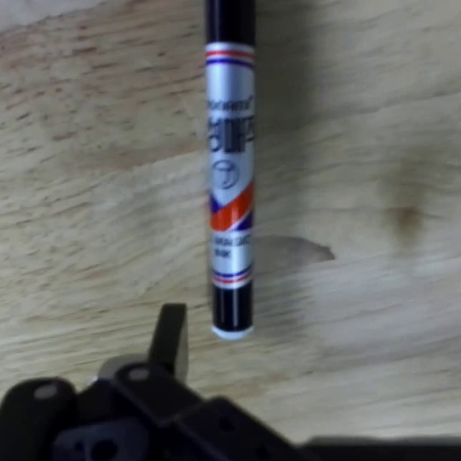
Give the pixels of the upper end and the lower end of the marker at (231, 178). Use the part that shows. (230, 0) and (231, 339)
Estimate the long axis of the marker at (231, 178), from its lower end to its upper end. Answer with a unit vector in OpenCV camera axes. [0.00, -0.96, -0.29]
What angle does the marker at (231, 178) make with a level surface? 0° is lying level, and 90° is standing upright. 6 degrees.
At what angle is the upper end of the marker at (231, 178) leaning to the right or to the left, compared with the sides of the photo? 0 degrees.
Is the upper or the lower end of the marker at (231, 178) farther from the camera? Lower.
